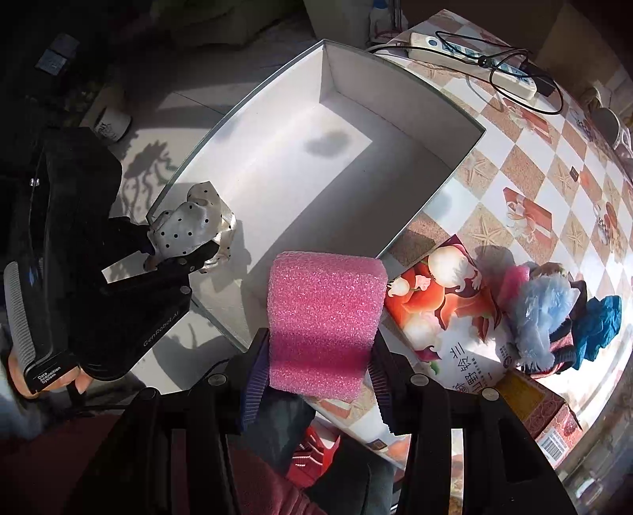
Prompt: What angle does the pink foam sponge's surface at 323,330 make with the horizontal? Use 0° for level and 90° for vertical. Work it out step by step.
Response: Normal (right, down, forward): (-0.14, 0.19, -0.97)
Up: (-0.19, -0.08, -0.98)
Result: 16 degrees

